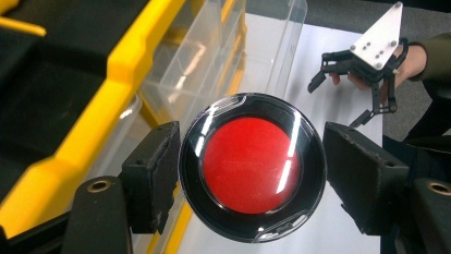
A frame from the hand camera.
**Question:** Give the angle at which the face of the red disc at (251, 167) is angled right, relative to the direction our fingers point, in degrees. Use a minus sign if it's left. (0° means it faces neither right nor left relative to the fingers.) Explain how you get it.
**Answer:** Normal (right, down, forward): [0.01, -0.23, -0.97]
Fingers: [0.02, -0.32, 0.95]
Result: 2

